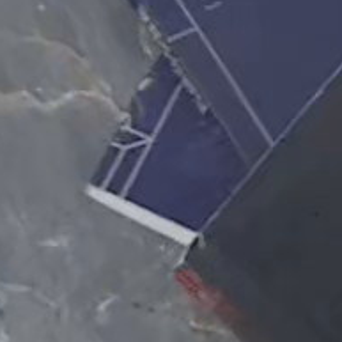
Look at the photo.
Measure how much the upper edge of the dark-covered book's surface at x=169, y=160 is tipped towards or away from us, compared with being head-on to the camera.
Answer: away by 25°
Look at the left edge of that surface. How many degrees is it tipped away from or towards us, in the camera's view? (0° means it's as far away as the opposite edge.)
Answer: away by 2°
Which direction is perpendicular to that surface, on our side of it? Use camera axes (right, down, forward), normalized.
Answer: [-0.04, -0.42, -0.91]
